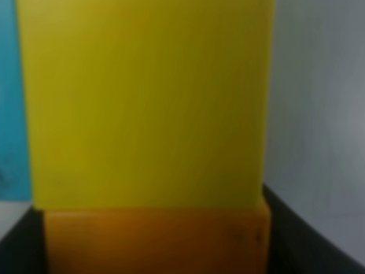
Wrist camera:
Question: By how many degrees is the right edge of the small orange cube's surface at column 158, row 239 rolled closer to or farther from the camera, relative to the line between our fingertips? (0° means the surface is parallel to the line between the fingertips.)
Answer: 2 deg closer

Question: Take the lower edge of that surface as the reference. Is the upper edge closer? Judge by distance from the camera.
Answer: yes

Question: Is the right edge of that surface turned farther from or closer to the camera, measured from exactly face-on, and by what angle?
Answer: 1 deg farther

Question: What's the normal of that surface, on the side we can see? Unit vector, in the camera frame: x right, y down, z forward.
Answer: [0.07, 0.44, -0.90]

